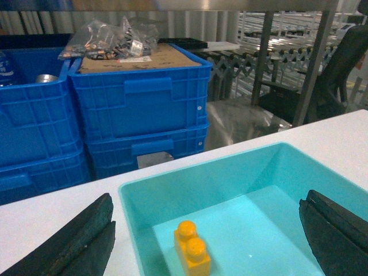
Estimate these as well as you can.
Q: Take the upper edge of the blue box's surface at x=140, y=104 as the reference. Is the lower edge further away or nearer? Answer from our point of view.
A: Further away.
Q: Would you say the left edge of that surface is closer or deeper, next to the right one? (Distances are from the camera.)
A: Closer.
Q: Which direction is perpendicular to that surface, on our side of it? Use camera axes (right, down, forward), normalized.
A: x=0.31, y=0.48, z=-0.82
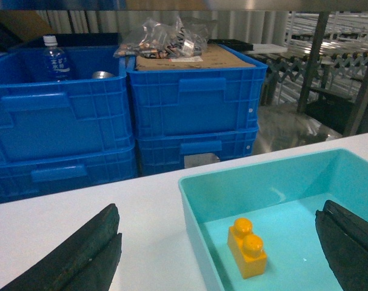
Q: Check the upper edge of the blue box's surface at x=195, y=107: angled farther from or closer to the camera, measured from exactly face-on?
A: Closer to the camera.
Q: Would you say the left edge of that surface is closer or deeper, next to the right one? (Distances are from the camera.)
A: Closer.
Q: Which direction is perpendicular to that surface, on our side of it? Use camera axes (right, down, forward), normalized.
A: x=0.17, y=0.50, z=-0.85
